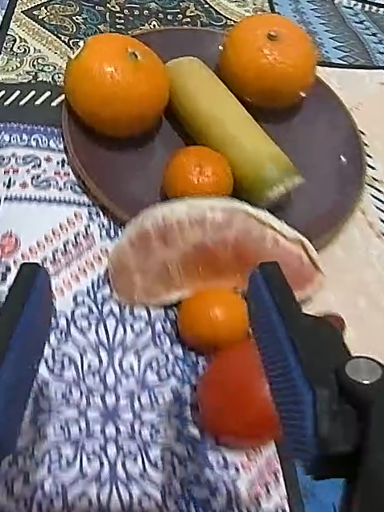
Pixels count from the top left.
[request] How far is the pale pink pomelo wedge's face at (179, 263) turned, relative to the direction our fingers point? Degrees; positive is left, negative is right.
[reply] -3
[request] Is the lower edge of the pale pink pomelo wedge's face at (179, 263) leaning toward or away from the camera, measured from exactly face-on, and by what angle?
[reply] away by 19°
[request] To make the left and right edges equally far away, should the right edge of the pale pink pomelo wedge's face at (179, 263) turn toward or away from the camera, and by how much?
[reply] turn it toward the camera by 7°
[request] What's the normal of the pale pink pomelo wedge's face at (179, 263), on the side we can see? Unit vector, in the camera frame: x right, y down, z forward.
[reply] (0.14, 0.31, -0.94)
